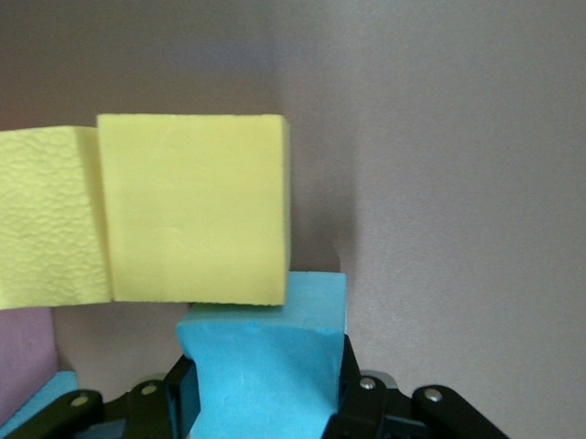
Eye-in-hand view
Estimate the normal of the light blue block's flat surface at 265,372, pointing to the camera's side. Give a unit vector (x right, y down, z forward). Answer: x=-0.10, y=0.23, z=-0.97
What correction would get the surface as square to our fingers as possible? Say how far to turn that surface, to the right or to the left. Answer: Turn it 6 degrees right
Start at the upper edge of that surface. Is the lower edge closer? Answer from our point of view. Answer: Nope
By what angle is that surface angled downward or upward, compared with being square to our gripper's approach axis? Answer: 7 degrees down
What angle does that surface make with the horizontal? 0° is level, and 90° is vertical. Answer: 5 degrees
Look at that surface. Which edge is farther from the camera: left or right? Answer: Left
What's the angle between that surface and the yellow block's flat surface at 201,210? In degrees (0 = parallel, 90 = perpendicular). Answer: 6 degrees
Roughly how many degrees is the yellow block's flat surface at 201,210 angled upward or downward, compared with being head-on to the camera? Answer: 9 degrees down
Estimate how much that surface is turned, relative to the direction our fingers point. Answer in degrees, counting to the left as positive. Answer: 1
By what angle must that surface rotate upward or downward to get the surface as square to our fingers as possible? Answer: Turn it 3 degrees up
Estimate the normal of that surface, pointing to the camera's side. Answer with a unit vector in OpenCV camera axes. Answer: x=-0.01, y=0.17, z=-0.99
